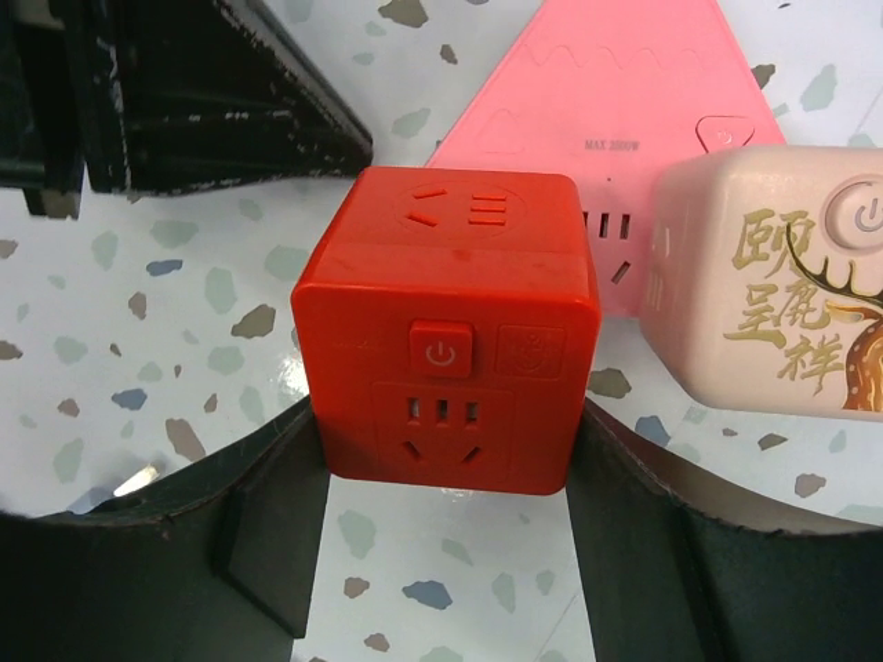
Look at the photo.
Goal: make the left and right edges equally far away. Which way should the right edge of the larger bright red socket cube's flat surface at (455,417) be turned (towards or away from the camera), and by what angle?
turn it 6° away from the camera
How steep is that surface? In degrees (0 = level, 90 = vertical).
34°
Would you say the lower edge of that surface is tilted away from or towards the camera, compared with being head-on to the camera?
away
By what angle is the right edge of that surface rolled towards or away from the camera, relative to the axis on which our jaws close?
5° towards
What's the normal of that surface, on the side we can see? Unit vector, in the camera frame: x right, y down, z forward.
[-0.10, 0.58, -0.81]
